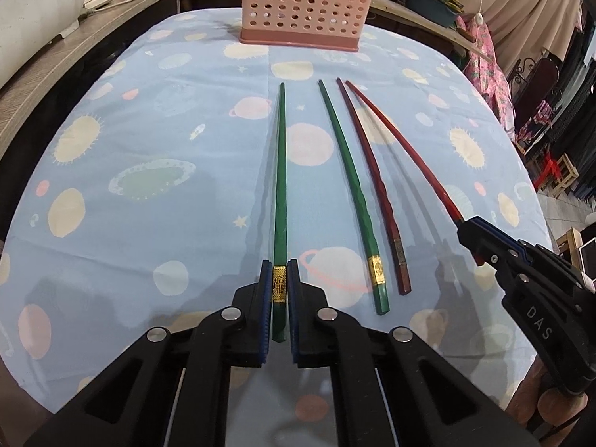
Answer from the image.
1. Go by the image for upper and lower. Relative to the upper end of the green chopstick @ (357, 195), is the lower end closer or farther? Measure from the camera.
closer
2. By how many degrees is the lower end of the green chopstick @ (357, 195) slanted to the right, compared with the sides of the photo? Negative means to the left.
15
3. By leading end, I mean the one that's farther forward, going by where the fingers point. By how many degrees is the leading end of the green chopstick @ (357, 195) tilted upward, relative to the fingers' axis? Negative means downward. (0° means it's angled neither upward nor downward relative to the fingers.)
46
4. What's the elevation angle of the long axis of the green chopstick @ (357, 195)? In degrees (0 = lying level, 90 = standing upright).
0°
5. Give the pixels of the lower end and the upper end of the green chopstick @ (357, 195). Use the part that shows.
(383, 314) and (319, 80)
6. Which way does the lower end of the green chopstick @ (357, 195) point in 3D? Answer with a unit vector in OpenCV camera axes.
x=0.12, y=0.91, z=-0.40
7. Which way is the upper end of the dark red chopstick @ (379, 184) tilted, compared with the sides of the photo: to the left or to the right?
left
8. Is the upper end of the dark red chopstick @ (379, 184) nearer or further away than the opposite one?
further away
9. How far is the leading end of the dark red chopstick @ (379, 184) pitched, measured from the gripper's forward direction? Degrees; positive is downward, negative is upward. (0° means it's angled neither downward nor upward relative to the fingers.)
-46
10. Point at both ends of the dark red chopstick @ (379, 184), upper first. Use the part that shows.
(337, 78) and (406, 294)
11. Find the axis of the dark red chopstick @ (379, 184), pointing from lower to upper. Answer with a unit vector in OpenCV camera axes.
x=-0.11, y=-0.91, z=0.40
